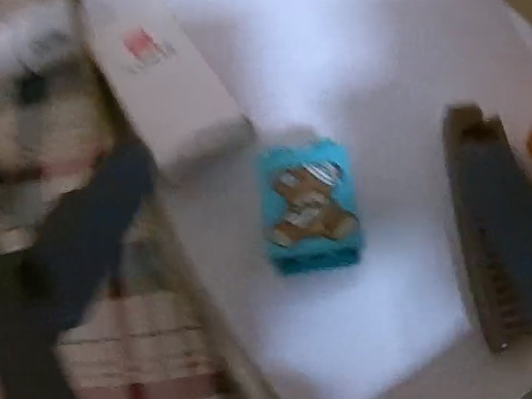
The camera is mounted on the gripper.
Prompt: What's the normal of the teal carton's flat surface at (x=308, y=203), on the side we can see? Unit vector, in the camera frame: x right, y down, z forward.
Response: [-0.13, -0.35, -0.93]

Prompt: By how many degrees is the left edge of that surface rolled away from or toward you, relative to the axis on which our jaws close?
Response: away from me by 4°

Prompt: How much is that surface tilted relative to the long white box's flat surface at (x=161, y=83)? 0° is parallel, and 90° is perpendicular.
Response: 7°

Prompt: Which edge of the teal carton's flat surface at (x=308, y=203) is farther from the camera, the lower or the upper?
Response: the upper edge

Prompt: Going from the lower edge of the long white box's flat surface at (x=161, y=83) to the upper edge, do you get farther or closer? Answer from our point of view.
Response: farther

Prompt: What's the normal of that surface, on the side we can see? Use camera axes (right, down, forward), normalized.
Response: [-0.02, -0.29, -0.96]

